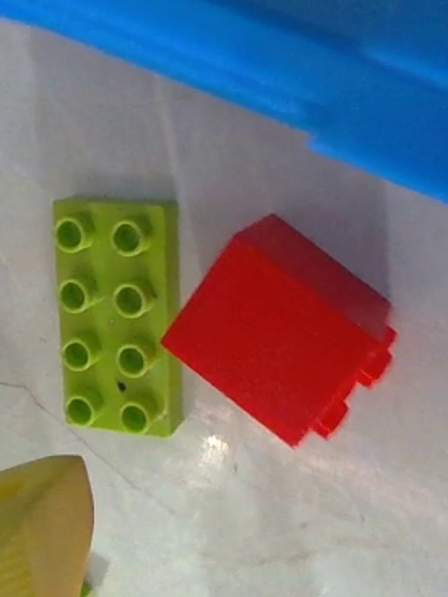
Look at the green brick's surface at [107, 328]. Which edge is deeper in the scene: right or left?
The left edge.
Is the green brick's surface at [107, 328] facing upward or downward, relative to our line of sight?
Downward.
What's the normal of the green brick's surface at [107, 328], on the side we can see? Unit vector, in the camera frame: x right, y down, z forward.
[-0.30, 0.26, -0.92]
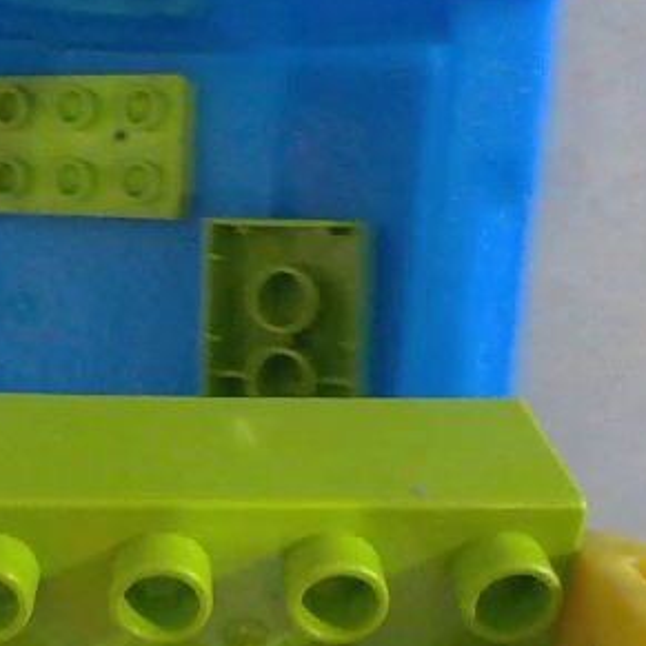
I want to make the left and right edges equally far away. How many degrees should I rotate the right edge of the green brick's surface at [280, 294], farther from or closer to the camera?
Turn it 15 degrees farther from the camera.
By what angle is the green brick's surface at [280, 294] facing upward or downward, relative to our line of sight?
6 degrees downward.
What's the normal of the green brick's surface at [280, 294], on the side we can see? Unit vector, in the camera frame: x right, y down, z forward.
[-0.21, 0.14, -0.97]
